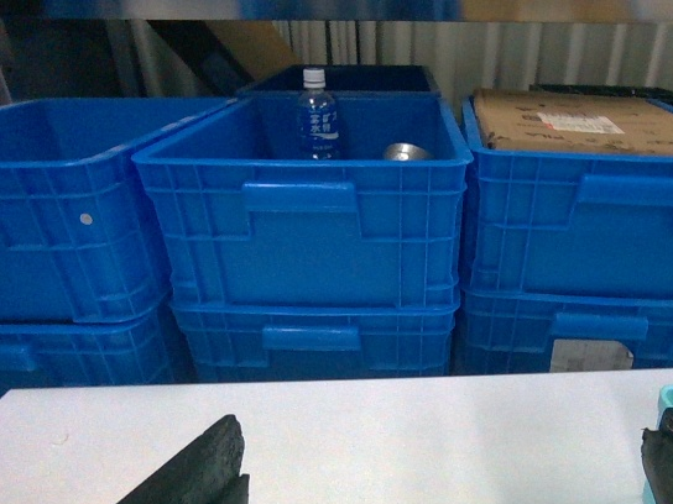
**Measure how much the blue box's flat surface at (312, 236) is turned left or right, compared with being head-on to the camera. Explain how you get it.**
Normal (right, down, forward): (-0.11, 0.47, -0.88)
Result: Left by 10°

